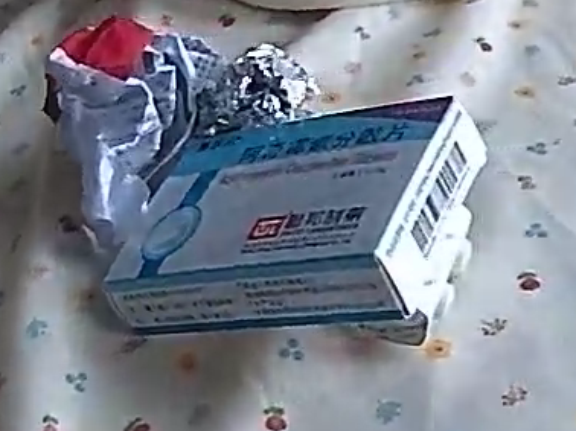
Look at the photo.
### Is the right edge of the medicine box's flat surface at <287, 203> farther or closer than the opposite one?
Closer

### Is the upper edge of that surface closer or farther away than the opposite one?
Farther away

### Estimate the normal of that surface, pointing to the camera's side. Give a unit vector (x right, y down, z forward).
(-0.44, -0.74, -0.50)

